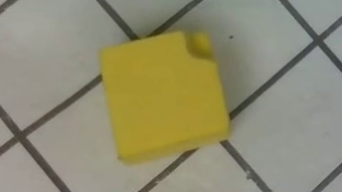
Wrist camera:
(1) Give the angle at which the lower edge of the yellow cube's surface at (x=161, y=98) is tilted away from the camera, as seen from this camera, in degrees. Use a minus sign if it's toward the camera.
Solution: -6
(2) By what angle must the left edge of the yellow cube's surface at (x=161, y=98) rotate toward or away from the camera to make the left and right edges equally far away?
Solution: Turn it toward the camera by 3°
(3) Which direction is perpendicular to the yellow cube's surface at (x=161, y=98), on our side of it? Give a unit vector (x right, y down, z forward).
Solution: [-0.05, -0.11, -0.99]
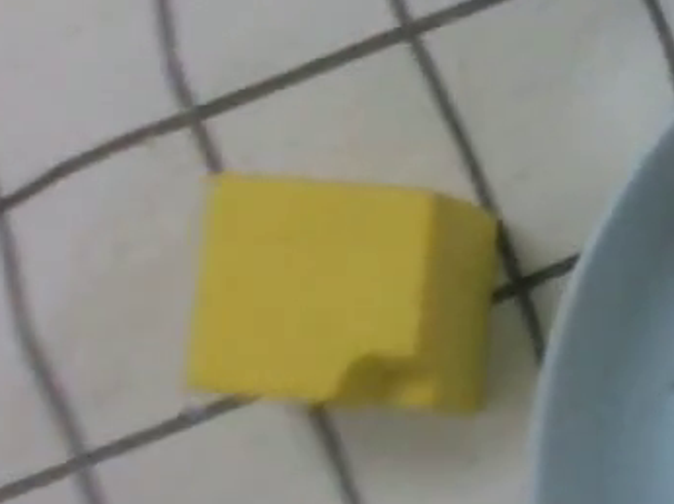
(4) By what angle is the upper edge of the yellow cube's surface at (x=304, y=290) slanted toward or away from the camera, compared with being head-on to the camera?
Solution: Away from the camera by 4°
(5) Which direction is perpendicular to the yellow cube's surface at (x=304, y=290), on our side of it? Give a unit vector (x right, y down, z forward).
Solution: [-0.35, -0.08, -0.94]
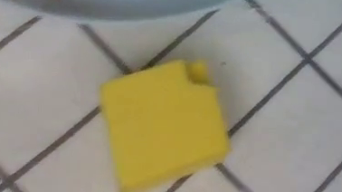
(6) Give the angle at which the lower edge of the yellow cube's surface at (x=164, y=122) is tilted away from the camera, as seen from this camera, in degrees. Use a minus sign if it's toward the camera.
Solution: -6
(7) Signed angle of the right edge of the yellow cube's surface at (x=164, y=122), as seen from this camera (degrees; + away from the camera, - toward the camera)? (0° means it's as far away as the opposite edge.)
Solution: 0
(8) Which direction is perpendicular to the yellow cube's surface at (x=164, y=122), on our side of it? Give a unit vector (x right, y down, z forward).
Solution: [0.00, -0.14, -0.99]
